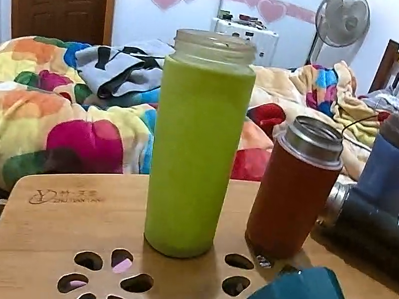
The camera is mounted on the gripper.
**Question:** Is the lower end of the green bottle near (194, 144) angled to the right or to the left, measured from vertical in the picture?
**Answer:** left

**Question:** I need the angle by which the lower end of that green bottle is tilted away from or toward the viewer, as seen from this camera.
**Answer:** away by 30°

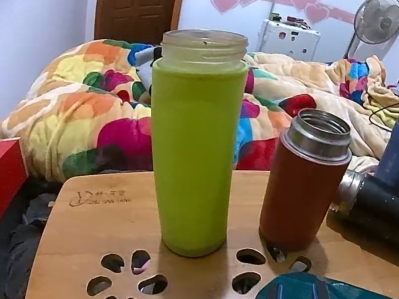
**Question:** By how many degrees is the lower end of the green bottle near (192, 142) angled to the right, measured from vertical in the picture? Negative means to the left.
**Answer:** -4

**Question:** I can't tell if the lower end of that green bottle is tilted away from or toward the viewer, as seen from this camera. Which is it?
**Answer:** away

